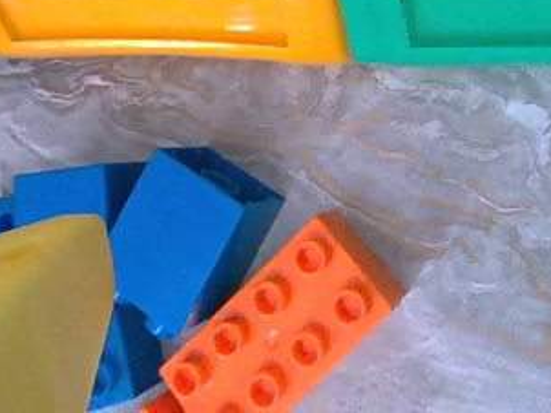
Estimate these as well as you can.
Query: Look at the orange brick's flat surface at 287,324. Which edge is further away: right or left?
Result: The left edge
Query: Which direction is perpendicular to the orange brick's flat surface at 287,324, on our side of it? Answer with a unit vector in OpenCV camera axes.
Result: (-0.35, 0.09, -0.93)
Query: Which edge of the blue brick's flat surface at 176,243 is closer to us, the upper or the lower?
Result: The upper edge
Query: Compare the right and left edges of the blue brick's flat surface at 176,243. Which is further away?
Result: The left edge
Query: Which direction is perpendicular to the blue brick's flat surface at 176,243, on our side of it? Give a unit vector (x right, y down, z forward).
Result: (-0.35, 0.09, -0.93)
